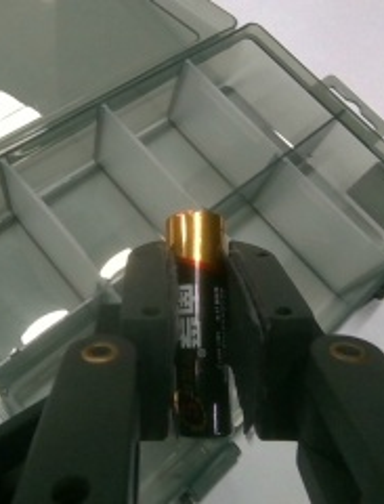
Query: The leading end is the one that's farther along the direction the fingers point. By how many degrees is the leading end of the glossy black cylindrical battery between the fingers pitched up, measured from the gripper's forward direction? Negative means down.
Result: 58
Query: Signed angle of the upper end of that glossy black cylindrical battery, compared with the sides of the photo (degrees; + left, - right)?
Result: 1
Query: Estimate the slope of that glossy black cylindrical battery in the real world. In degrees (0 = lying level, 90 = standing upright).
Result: 9°
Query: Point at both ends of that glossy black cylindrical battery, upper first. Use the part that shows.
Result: x=199, y=210 and x=202, y=436
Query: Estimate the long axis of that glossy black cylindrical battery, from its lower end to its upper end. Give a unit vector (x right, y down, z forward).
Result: [-0.01, -0.97, 0.25]
